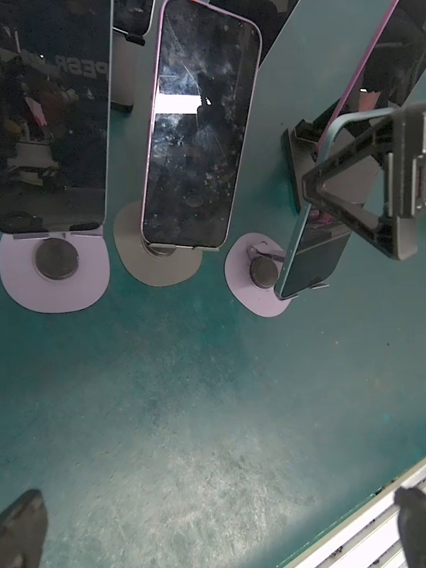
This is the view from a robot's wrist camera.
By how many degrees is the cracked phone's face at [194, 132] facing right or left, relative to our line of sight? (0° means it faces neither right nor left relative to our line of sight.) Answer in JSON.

{"direction": "right", "degrees": 19}

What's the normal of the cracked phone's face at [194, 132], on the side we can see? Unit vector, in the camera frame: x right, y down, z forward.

[0.37, 0.37, -0.85]

